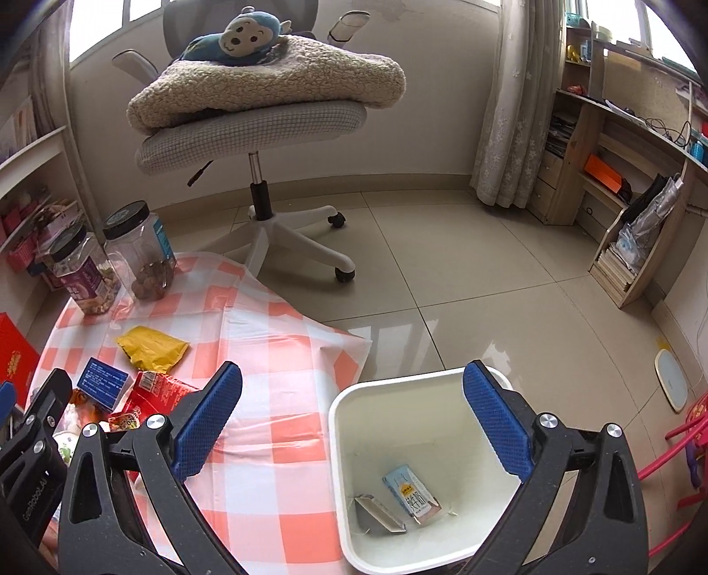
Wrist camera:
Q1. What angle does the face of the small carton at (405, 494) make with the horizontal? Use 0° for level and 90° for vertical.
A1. 9°

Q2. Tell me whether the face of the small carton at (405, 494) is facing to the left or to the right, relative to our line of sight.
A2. to the right

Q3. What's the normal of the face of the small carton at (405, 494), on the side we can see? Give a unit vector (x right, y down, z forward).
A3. [0.13, -0.78, -0.61]

